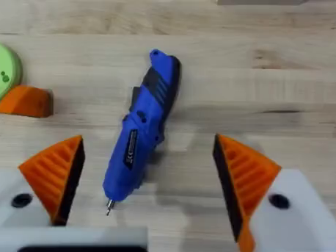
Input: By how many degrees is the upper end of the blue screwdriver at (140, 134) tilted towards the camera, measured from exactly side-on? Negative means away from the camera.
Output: -1
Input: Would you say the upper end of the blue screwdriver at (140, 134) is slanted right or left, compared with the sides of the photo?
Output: Right
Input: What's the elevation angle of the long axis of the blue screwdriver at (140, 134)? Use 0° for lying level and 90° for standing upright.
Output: 3 deg
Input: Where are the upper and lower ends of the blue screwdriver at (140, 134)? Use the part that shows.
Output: (172, 55) and (107, 215)
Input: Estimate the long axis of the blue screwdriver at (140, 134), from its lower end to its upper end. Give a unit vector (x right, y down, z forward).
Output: x=0.37, y=-0.93, z=0.08
